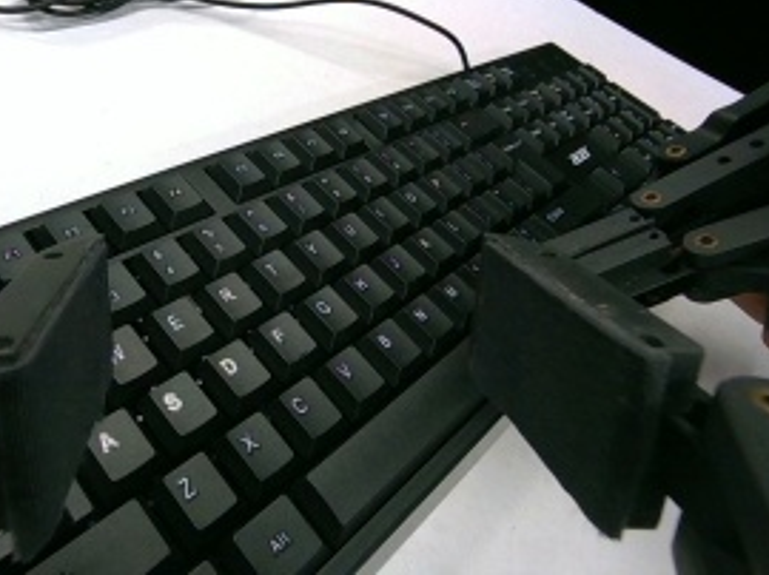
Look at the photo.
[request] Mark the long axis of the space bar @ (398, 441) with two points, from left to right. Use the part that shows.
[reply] (313, 525) and (482, 358)
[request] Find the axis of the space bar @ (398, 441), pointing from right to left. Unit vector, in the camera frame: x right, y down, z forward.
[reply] [-0.56, 0.40, -0.72]
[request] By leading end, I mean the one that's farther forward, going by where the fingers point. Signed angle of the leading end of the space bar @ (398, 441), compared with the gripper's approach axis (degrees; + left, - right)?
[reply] -46
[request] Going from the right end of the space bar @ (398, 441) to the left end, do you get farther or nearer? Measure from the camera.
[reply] nearer
